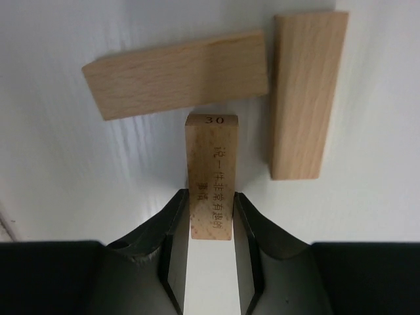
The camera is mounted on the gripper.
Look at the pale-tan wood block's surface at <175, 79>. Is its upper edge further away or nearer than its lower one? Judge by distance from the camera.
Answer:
Nearer.
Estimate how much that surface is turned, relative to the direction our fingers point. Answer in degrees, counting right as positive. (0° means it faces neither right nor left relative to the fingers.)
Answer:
-1
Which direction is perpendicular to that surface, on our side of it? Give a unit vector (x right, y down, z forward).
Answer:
x=-0.03, y=0.48, z=-0.88
